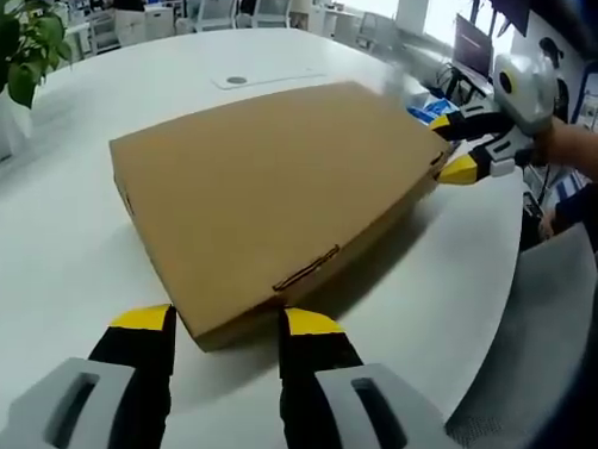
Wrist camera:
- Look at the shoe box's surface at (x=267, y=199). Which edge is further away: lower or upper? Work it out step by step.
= Normal (right, down, forward): (0.21, -0.57, -0.80)
Result: The upper edge
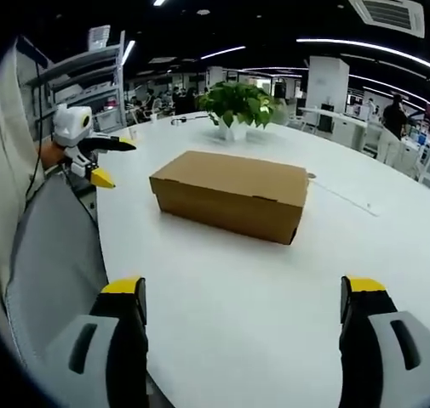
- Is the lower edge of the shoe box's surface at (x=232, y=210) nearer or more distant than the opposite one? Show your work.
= Normal (right, down, forward): (-0.43, 0.59, -0.69)
Result: More distant
